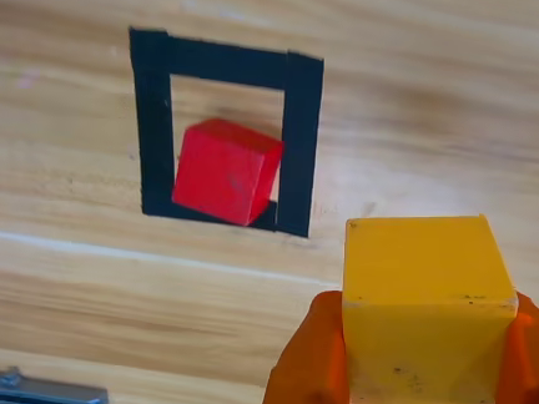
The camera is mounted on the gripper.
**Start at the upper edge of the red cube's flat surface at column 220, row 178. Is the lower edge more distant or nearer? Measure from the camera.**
More distant.

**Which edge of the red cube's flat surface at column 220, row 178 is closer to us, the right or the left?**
The right edge.

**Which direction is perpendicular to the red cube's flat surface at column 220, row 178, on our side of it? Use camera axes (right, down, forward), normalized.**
x=-0.27, y=0.30, z=-0.91

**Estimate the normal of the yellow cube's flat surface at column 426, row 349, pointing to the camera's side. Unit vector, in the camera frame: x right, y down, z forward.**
x=-0.19, y=0.48, z=-0.86

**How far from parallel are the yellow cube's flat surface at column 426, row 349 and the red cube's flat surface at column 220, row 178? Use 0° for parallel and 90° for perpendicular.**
12°.

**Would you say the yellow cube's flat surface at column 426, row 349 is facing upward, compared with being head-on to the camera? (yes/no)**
No.

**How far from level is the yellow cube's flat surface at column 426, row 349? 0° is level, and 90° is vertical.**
12°.

